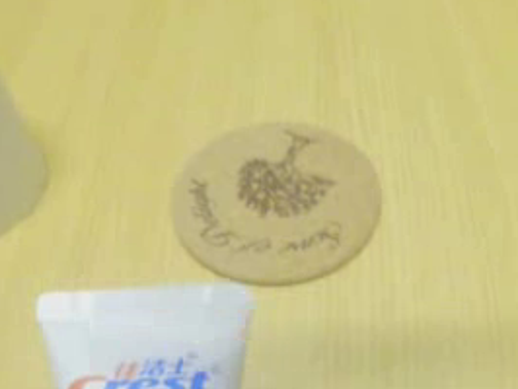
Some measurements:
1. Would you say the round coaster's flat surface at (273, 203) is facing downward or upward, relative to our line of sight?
upward
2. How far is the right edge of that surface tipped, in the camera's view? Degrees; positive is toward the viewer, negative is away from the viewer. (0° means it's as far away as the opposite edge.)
5
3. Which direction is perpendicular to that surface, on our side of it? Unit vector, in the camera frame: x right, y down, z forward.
[-0.08, -0.64, -0.77]
